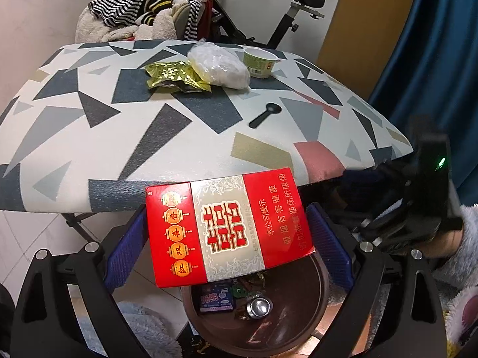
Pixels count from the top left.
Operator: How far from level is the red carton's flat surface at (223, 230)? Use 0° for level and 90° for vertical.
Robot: 17°
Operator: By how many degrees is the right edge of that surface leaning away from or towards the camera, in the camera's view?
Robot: 6° away
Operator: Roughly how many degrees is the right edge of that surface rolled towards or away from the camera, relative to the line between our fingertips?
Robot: 7° away
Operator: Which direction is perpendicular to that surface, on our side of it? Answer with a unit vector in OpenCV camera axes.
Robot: [0.18, -0.36, -0.92]
